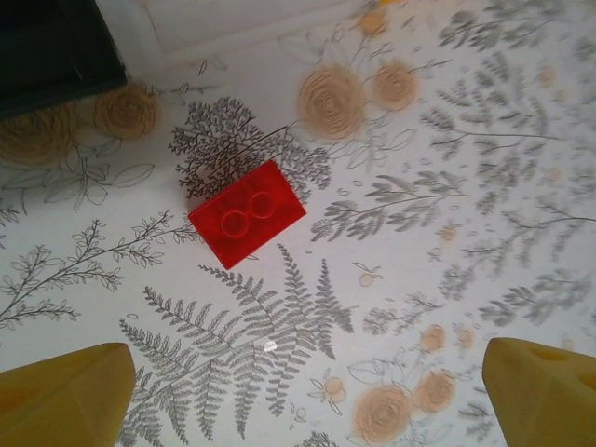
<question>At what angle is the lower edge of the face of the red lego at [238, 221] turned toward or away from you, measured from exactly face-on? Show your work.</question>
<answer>Normal (right, down, forward): (0.28, 0.08, -0.96)
Result: 4° away from me</answer>
